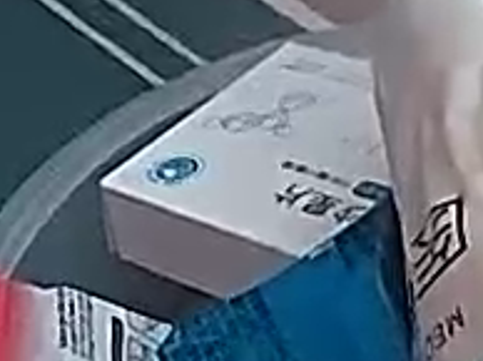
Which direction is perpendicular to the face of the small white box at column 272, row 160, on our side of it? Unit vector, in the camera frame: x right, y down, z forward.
[-0.20, -0.82, -0.54]
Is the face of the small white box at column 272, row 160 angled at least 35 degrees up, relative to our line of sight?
Yes.
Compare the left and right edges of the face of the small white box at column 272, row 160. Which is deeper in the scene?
Left.
